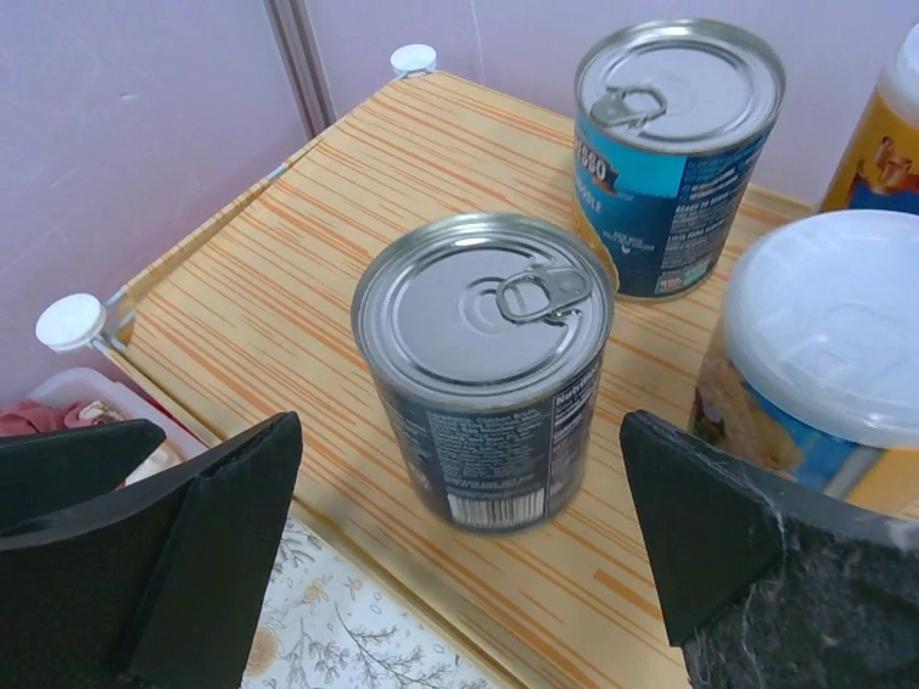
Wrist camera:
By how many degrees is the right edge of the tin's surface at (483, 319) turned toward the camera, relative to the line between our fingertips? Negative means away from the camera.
3
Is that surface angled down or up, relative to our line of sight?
up
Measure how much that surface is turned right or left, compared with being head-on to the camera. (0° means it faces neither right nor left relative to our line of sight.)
left by 3 degrees
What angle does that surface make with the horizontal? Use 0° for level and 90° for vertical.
3 degrees
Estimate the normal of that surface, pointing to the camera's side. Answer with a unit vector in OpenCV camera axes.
x=-0.07, y=-0.59, z=-0.81
